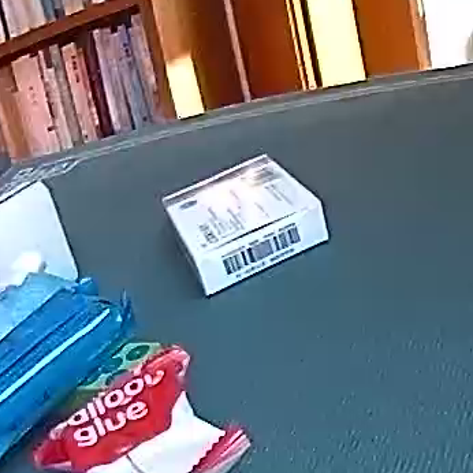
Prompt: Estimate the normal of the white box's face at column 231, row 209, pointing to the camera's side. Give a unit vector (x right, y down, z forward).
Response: x=-0.32, y=-0.87, z=-0.37

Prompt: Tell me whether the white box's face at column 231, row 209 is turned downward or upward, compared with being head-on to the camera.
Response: up

